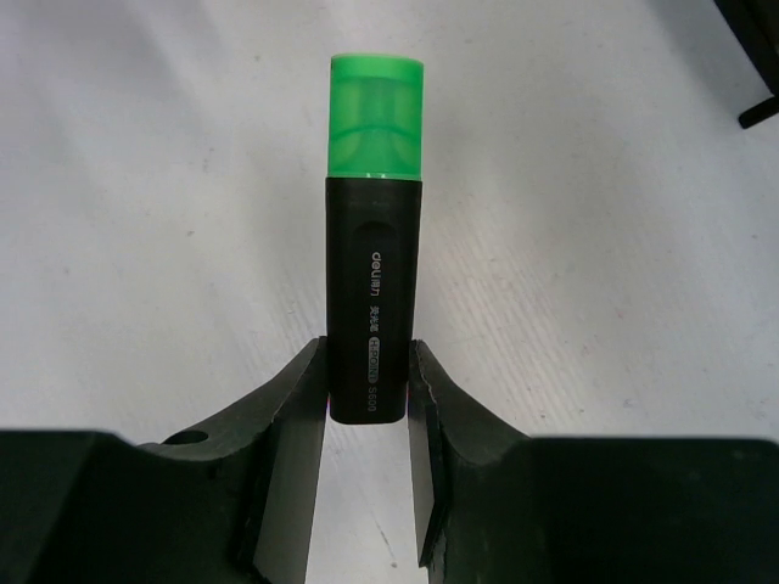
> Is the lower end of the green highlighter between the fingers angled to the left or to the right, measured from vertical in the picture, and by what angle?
Left by 3 deg
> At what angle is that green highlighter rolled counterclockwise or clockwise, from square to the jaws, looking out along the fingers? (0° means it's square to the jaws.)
CW by 3 deg
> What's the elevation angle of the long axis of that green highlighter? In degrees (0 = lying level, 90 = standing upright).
11 deg
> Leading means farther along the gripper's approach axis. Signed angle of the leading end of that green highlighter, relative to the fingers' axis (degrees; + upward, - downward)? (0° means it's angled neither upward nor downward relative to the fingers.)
51
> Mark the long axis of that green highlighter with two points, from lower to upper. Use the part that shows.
[364, 424] and [381, 55]
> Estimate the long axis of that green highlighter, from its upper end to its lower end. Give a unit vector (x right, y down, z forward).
x=-0.05, y=0.98, z=0.19
